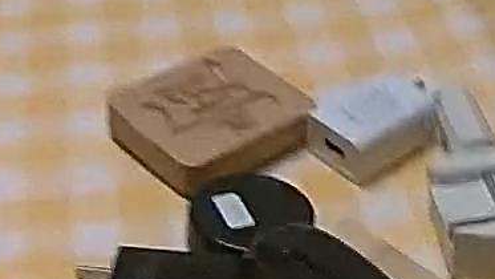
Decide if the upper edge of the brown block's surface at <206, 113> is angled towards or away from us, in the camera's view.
Away from us.
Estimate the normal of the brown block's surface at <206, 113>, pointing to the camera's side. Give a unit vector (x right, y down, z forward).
(0.03, -0.78, -0.62)
